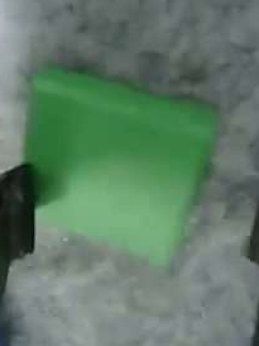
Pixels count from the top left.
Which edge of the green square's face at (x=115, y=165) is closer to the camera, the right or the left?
the right edge
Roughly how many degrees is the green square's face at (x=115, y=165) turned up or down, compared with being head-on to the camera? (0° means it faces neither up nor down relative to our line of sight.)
37 degrees down
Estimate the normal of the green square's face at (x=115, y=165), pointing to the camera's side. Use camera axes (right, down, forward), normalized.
[-0.21, 0.60, -0.77]
